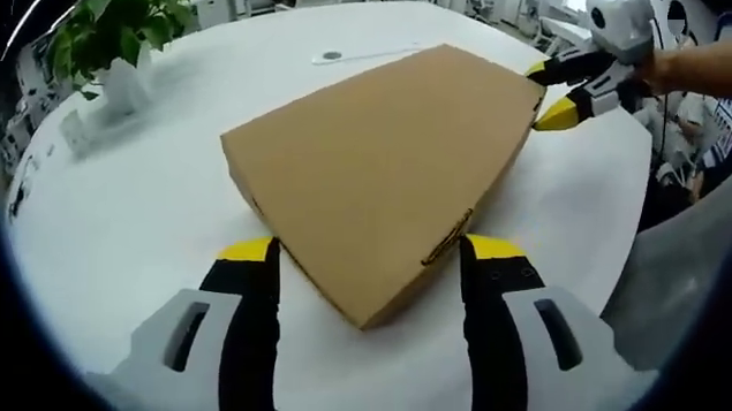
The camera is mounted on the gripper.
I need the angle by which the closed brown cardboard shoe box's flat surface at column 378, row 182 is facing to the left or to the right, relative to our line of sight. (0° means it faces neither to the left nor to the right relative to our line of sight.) 4 degrees to the right
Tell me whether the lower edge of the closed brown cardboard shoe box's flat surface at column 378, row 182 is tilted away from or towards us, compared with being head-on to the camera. towards us
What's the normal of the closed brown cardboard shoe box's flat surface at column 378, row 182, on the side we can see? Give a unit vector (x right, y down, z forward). x=0.02, y=-0.53, z=-0.84
